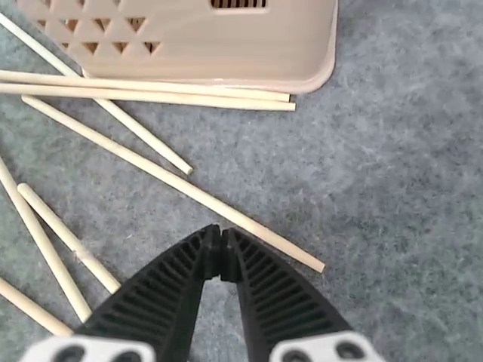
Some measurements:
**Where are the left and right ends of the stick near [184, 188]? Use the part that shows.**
[23, 95] and [323, 267]

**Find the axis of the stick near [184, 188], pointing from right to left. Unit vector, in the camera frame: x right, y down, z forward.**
[-0.84, -0.45, 0.30]

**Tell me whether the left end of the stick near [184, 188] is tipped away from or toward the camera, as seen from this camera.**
Away.

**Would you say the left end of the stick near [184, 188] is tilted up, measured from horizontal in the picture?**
Yes.

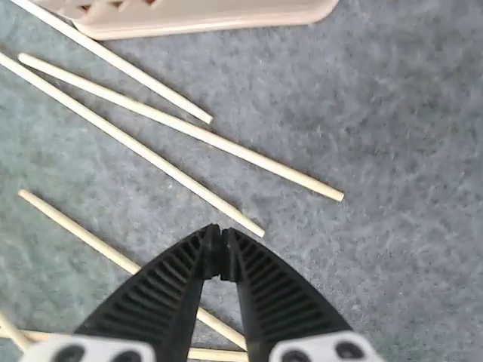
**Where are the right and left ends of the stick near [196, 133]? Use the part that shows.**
[343, 196] and [18, 55]

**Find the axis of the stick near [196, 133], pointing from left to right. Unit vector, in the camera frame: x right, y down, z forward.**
[0.91, 0.40, -0.12]

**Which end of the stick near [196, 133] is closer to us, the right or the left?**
Right.

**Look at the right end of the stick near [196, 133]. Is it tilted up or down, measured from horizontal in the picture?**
Down.

